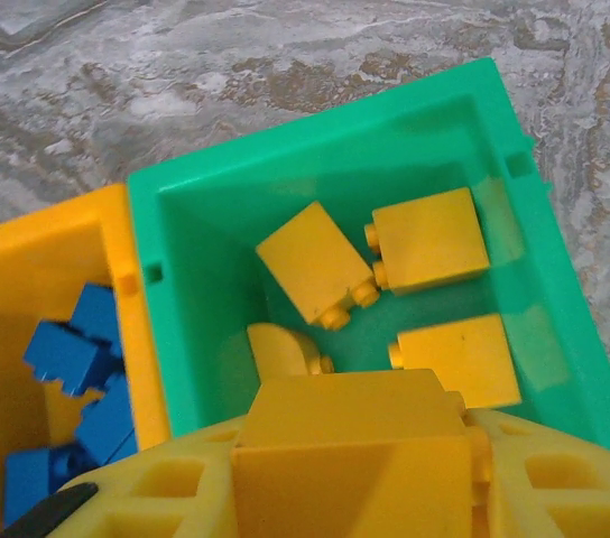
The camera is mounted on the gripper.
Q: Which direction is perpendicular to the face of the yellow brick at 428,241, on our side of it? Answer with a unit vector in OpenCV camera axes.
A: [-0.28, -0.17, -0.95]
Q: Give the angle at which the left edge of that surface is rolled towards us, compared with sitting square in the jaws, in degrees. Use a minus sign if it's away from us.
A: -9
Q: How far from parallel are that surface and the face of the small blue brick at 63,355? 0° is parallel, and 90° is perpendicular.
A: 2°
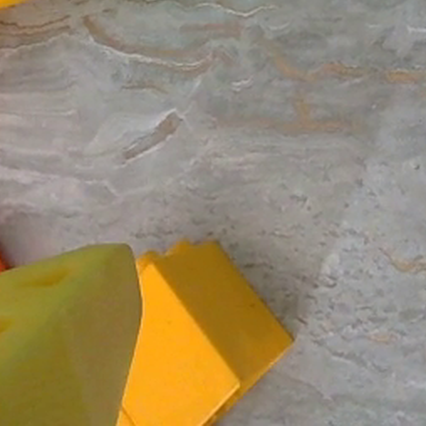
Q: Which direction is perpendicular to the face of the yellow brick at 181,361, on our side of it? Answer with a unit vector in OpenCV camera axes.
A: [-0.51, 0.11, -0.85]
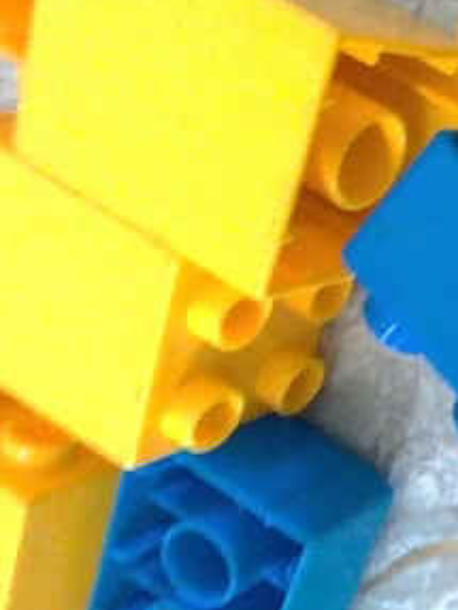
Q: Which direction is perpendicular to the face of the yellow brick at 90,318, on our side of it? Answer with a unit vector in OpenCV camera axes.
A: [-0.70, 0.21, -0.68]
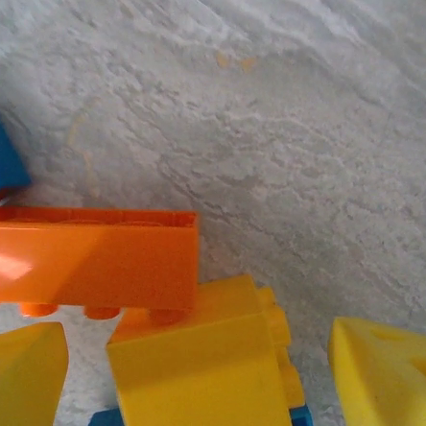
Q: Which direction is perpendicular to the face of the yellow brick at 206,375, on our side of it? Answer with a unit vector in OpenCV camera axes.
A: [0.01, 0.13, -0.99]
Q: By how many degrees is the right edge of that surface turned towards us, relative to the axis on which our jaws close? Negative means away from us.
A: 2
